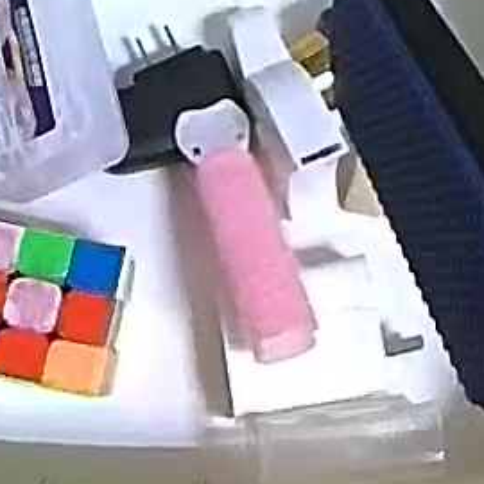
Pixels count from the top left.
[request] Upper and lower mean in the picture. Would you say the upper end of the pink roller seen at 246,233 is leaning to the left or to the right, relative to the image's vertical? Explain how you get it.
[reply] Ends: upper 204,105; lower 288,360
Result: To the left.
